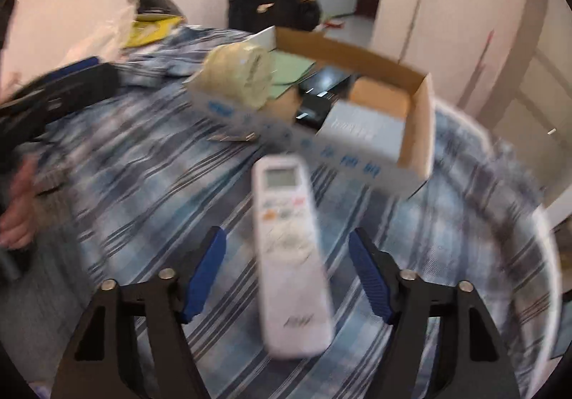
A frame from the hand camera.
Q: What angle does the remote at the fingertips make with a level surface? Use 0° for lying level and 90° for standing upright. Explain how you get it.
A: Ends: upper 277,154; lower 299,358
Axis, lower to upper (right, down, forward): [-0.10, -0.88, 0.46]
Up: [0.05, -0.48, -0.88]
Result: 1 deg.
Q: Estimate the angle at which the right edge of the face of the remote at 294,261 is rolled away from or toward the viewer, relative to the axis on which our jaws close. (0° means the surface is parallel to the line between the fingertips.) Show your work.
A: Normal (right, down, forward): [-0.09, -0.46, -0.88]
Line between the fingertips: [1.00, 0.00, 0.01]
Result: 6 deg toward the viewer.
